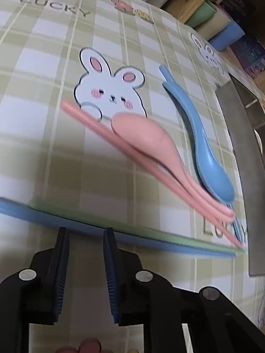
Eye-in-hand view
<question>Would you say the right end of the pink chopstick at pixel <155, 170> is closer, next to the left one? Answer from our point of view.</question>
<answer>Nope.</answer>
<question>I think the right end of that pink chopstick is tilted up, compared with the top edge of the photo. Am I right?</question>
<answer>Nope.</answer>
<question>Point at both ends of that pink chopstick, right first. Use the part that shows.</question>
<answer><242, 245> and <61, 102></answer>
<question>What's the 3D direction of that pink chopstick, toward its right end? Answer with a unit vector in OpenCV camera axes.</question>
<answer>[0.77, 0.56, 0.29]</answer>
